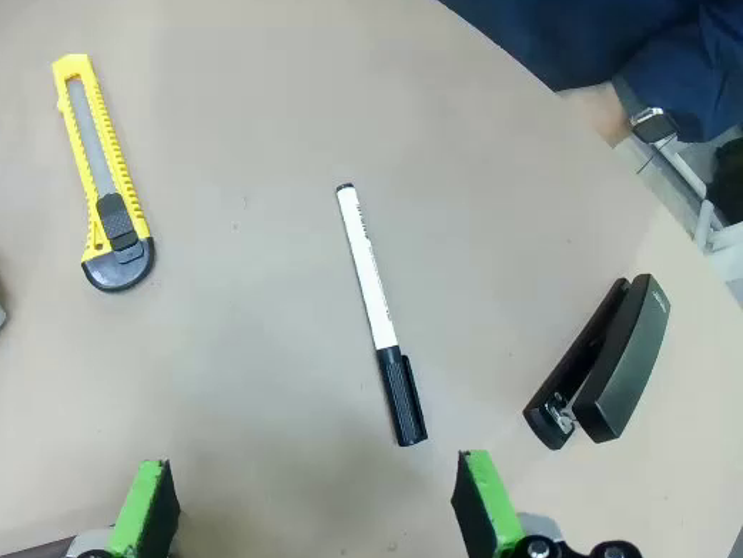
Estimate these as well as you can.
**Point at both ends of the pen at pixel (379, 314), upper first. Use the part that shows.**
(341, 185) and (412, 444)

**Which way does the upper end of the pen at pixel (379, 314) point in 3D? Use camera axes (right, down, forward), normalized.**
x=-0.27, y=-0.94, z=0.21

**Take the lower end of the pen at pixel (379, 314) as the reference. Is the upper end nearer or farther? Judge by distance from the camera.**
farther

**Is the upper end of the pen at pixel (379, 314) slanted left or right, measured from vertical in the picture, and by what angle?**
15° left

